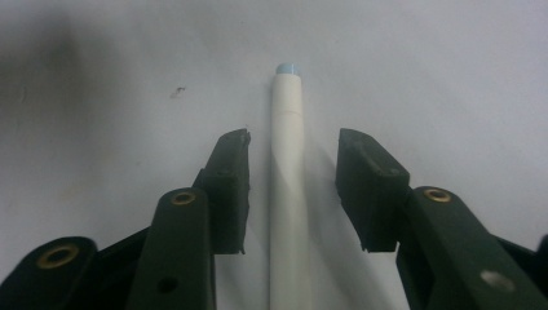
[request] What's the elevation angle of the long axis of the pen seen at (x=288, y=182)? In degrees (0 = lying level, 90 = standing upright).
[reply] 2°
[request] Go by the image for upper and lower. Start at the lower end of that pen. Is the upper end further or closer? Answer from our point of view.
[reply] further
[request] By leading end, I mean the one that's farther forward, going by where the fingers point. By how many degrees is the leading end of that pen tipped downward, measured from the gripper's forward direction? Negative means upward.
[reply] -46
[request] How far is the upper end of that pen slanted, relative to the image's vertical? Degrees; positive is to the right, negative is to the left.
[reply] -1
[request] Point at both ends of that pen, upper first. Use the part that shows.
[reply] (x=286, y=65) and (x=289, y=309)
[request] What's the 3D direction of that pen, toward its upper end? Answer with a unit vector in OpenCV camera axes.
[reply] (0.01, -0.90, 0.44)
